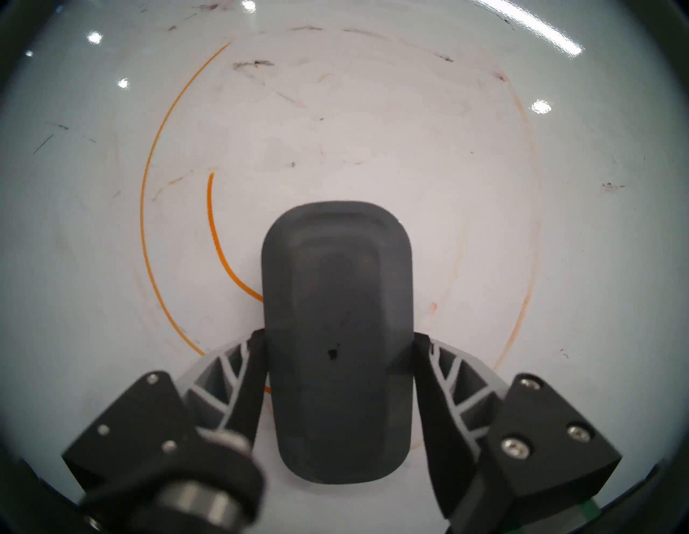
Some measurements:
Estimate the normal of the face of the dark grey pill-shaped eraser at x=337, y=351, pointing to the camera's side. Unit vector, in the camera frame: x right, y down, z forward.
x=0.02, y=0.06, z=-1.00
